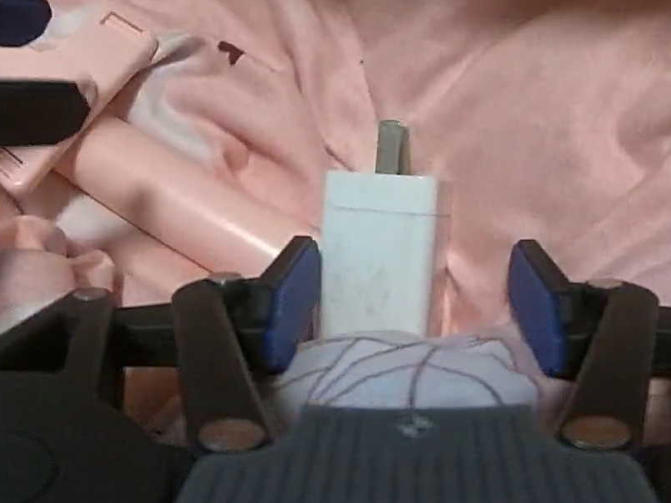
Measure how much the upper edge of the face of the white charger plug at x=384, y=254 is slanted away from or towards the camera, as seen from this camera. 8° away.
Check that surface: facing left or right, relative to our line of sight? Left.
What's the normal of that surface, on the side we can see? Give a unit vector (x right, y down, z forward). x=-0.28, y=-0.15, z=-0.95
